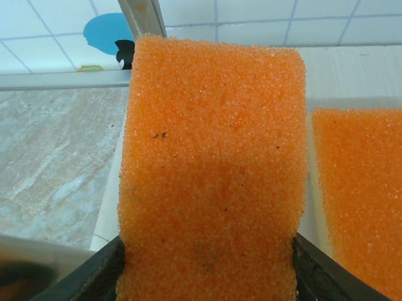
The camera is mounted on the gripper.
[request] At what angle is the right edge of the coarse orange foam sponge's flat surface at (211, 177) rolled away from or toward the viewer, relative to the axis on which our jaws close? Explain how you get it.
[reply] Normal (right, down, forward): (0.04, -0.19, -0.98)
Line between the fingertips: (1.00, -0.01, -0.03)
Result: 4° away
